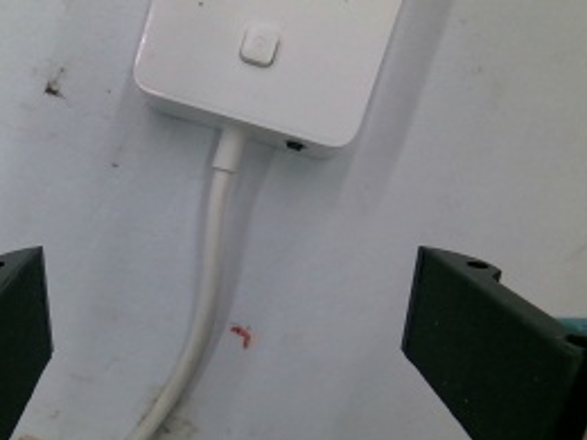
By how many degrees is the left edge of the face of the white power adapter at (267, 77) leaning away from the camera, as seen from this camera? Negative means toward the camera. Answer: -4
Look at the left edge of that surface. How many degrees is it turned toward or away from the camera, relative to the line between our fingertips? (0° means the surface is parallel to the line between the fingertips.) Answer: 5° away
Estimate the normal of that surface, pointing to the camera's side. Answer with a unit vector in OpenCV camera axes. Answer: [0.13, -0.02, -0.99]
